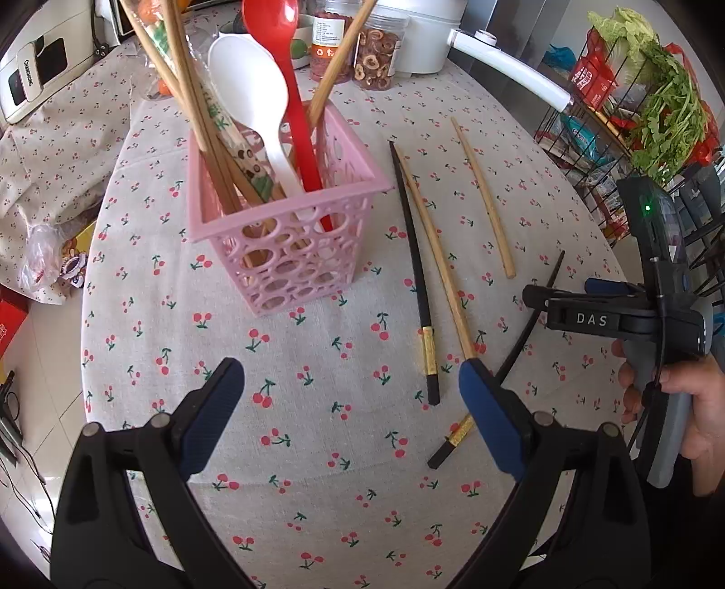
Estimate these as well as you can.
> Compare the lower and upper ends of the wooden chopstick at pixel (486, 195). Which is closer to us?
The lower end
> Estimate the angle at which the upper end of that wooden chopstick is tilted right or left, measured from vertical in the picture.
Left by 20 degrees
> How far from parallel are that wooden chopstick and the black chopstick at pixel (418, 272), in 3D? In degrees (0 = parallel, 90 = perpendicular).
3 degrees
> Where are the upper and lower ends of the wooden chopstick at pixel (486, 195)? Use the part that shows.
(452, 116) and (512, 278)
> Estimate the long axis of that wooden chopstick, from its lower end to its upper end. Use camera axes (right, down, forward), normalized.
[-0.01, -0.92, 0.39]
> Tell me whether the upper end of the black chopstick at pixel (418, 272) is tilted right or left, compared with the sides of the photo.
Left
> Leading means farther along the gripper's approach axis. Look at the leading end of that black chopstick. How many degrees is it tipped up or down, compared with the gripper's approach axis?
Up by 50 degrees
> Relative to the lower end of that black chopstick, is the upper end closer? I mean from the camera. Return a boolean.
False
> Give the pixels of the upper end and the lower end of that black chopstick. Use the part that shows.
(390, 141) and (434, 405)
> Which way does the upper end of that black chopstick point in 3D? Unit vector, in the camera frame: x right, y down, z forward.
[-0.06, -0.92, 0.39]
